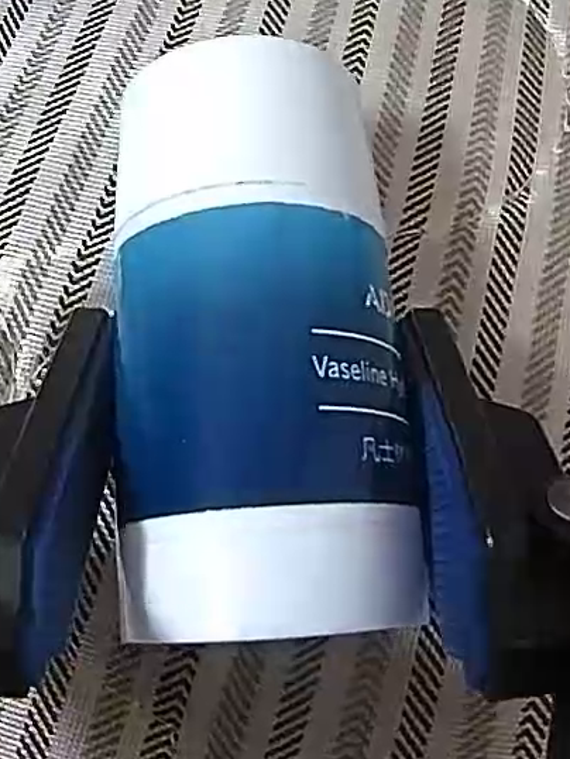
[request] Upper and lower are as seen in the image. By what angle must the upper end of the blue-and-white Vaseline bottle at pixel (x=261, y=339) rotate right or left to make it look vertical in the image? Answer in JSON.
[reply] {"turn": "right", "degrees": 3}
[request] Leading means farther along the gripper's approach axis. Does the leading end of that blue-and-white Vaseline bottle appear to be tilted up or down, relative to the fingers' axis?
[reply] Up.
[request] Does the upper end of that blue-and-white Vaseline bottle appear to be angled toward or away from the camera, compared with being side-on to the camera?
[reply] Away.
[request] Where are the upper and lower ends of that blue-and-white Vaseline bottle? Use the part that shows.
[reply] (x=245, y=36) and (x=278, y=639)
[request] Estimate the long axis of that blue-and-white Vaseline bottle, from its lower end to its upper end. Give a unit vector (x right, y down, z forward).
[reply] x=-0.06, y=-0.95, z=0.30
